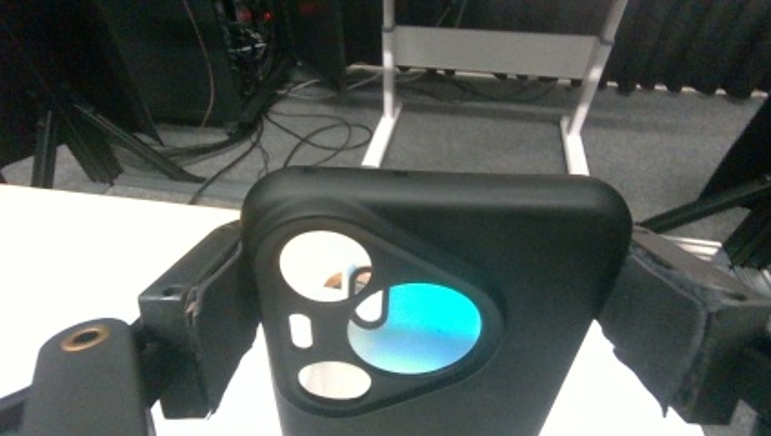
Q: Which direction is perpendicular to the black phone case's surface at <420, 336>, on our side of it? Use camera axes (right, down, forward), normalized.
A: x=0.01, y=0.42, z=-0.91
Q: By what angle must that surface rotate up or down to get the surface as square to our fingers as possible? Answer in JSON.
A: {"turn": "up", "degrees": 7}
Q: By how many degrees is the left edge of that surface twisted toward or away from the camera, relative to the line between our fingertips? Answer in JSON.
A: {"direction": "none", "degrees": 0}
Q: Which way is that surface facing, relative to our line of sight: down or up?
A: down
